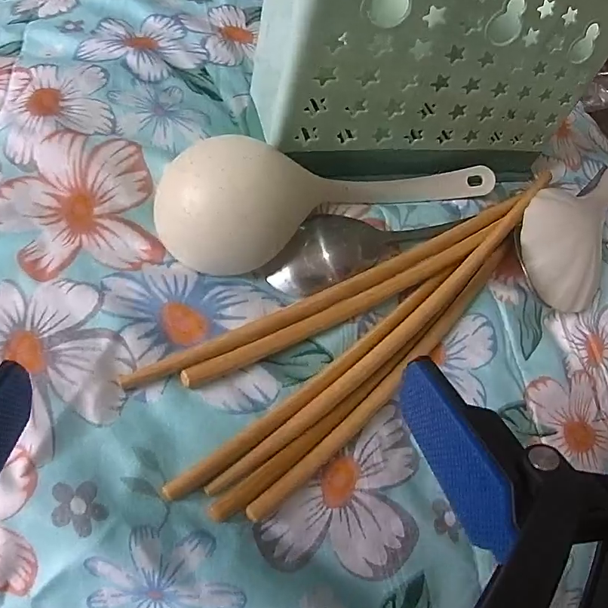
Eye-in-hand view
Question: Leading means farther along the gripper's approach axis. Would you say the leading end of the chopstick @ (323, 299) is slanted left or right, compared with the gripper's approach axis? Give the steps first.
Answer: Ends: right (520, 200); left (119, 384)
Axis, left to right (right, down, forward): (0.84, -0.37, 0.40)
Fingers: (-0.19, -0.40, 0.90)
Result: right

